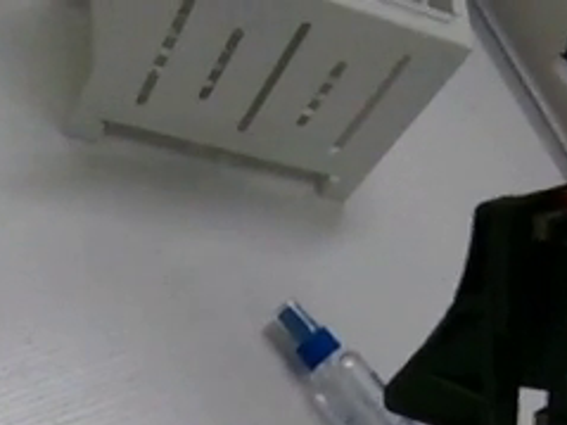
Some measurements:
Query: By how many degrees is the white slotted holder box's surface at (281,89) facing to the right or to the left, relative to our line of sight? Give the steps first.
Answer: Normal (right, down, forward): x=0.11, y=0.79, z=-0.60
Result: right by 9 degrees
